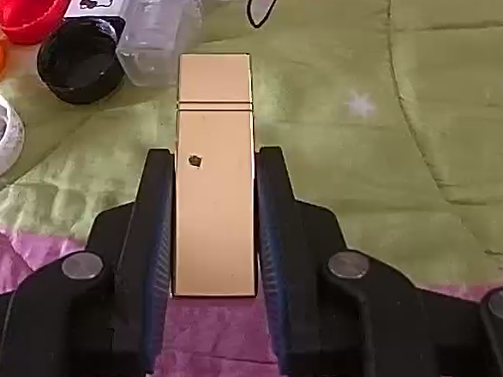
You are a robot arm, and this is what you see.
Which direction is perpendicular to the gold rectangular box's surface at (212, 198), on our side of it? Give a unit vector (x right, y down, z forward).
x=0.01, y=-0.29, z=-0.96
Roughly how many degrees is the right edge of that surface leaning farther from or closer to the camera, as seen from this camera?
closer to the camera by 4 deg
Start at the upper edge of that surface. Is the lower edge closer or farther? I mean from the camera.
closer
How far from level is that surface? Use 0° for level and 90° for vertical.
9 deg
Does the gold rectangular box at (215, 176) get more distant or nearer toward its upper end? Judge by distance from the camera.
more distant
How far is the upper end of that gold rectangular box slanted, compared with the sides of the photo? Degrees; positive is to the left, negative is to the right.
1
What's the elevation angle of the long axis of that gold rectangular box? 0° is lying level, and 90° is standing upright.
5 deg
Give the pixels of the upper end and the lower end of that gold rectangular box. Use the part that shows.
(213, 53) and (217, 298)
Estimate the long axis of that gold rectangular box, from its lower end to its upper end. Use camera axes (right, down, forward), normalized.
x=-0.04, y=-0.95, z=0.30
